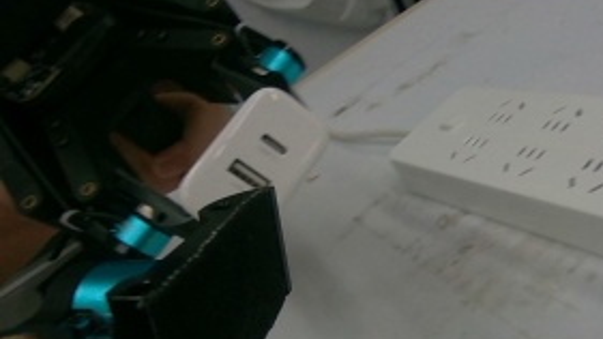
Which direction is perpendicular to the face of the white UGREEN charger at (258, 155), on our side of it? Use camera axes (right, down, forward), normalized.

[0.12, -0.14, -0.98]

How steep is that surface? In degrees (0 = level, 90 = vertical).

64 deg

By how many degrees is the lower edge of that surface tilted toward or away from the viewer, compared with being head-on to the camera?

10 deg toward

